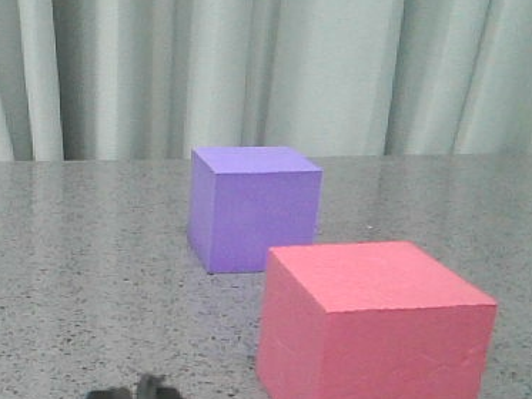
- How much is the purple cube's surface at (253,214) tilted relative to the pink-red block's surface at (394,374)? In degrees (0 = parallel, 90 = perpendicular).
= 1 degree
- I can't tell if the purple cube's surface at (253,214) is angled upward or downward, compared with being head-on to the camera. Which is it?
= down
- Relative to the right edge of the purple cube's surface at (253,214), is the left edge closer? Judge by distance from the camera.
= yep
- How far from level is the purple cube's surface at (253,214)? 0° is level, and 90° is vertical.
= 90 degrees
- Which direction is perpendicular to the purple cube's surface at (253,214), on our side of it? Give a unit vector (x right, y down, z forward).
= (0.28, 0.30, -0.91)
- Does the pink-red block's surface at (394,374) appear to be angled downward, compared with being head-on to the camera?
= yep
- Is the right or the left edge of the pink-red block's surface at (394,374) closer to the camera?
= left
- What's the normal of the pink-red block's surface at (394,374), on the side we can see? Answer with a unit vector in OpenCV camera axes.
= (0.29, 0.29, -0.91)
